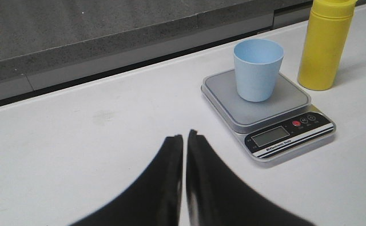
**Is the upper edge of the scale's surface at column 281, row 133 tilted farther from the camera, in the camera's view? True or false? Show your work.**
Normal (right, down, forward): [-0.03, -0.66, -0.75]
Result: true

